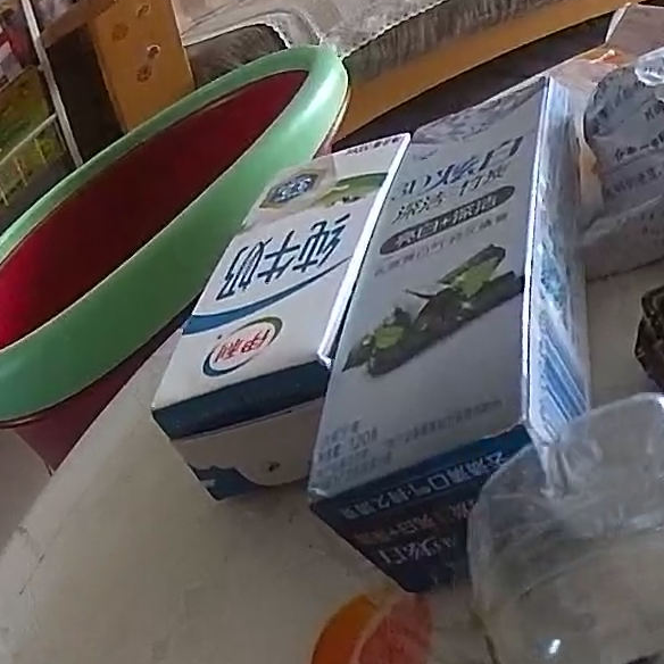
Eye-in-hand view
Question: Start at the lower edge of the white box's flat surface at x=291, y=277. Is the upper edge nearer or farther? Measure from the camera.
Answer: Farther

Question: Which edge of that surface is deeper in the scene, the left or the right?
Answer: Left

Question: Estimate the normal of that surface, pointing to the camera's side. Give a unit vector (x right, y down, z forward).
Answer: [-0.39, -0.74, -0.56]

